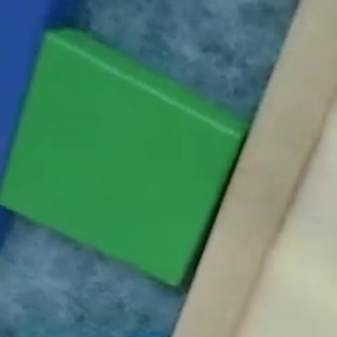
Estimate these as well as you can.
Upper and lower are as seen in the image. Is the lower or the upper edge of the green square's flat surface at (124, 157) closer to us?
Upper
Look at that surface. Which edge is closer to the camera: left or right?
Right
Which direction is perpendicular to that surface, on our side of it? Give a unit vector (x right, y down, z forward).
(-0.41, 0.29, -0.87)
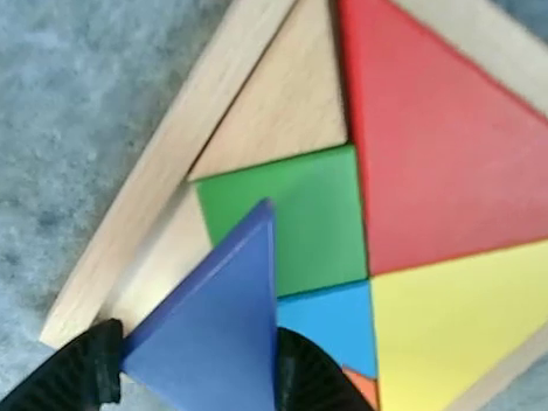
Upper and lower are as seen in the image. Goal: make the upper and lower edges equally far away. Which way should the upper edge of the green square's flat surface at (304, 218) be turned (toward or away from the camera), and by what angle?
Turn it 28° away from the camera
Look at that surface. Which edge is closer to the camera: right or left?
Left
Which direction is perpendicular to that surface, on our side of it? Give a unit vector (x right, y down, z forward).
(0.17, 0.44, -0.88)
